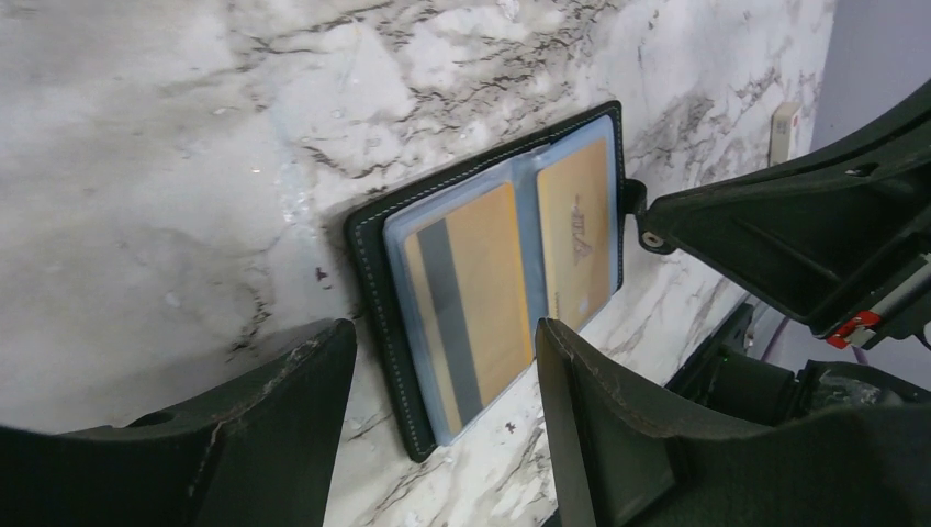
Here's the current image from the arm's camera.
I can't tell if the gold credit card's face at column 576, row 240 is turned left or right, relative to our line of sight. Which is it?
right
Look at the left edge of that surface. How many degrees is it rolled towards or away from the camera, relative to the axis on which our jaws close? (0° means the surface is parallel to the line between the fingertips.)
45° towards the camera
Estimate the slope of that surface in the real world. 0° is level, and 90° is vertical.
1°
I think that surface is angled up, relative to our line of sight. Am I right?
nope
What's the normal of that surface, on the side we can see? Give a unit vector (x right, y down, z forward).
(0.70, 0.22, -0.67)
